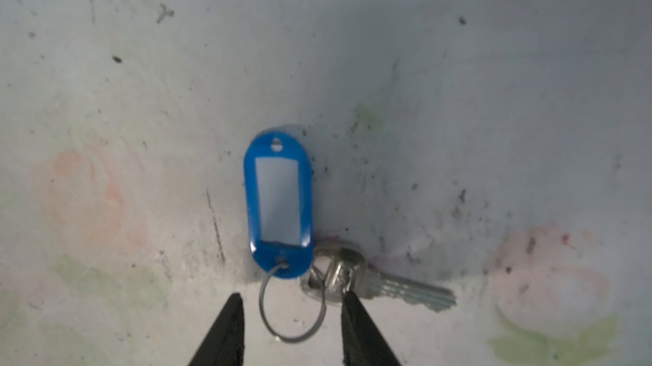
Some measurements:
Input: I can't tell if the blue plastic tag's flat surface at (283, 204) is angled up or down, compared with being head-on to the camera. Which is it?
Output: Down
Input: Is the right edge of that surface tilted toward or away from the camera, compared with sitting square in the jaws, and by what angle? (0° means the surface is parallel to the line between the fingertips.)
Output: 8 degrees toward the camera
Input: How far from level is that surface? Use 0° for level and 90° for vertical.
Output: 3 degrees
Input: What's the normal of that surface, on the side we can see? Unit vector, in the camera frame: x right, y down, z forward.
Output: [-0.01, 0.40, -0.92]
